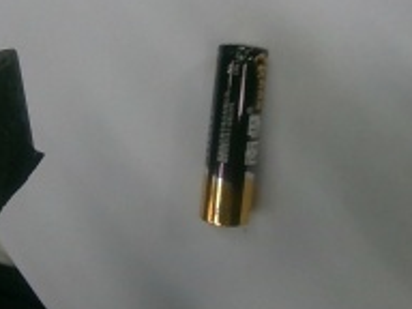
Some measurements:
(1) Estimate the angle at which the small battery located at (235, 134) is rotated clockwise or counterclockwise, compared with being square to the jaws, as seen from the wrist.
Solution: 5° CW
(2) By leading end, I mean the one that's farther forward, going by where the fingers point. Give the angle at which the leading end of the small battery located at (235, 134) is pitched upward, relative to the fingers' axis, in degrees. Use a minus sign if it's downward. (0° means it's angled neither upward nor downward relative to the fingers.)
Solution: 74
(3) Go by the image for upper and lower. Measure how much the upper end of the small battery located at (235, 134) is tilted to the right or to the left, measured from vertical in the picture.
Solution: 6° right
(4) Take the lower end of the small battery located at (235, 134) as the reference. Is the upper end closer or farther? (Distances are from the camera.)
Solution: closer
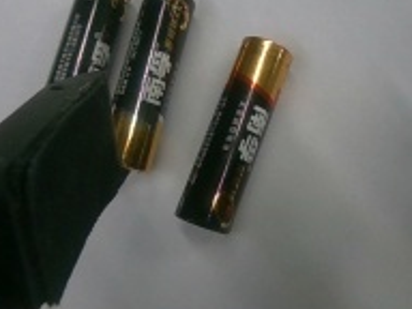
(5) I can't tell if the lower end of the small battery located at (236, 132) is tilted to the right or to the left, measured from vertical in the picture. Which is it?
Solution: left
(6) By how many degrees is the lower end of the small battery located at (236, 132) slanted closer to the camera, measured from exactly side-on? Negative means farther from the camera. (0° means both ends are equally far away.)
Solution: 5
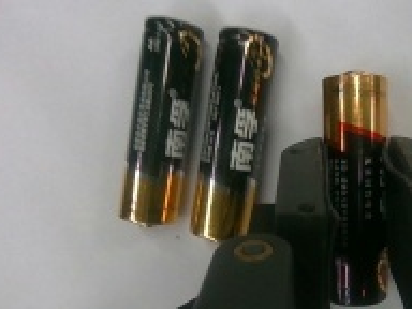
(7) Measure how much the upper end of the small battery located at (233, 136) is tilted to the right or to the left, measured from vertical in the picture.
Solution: 8° right
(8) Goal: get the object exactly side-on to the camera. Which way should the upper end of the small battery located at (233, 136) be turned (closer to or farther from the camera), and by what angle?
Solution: turn it 3° farther from the camera
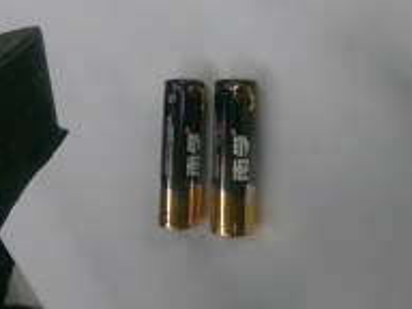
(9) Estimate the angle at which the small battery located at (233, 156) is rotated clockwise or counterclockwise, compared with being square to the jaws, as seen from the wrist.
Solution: 2° CW
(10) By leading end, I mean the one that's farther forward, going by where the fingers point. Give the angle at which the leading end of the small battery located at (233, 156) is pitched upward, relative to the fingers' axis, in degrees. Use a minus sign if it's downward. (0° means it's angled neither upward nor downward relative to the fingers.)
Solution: 66
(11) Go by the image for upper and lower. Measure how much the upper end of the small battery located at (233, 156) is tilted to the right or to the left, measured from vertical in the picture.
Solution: 2° right
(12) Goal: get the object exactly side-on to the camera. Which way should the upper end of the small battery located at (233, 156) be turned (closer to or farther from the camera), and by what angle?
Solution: turn it 7° farther from the camera
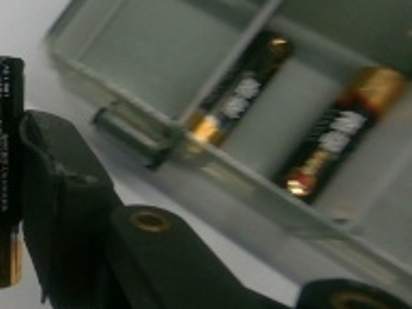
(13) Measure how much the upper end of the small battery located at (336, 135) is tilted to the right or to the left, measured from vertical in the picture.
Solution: 39° right
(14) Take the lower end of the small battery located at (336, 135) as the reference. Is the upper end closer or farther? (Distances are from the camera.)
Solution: farther
